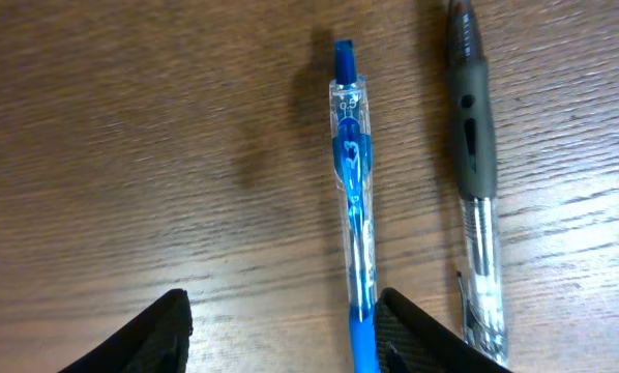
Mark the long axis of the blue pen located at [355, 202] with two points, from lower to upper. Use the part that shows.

[365, 372] and [345, 40]

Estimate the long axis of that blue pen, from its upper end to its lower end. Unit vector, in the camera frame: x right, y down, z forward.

(0.11, 0.91, 0.40)

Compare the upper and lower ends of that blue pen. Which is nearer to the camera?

The upper end

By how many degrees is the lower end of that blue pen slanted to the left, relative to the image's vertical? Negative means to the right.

-4

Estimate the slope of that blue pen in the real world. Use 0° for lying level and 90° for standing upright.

2°

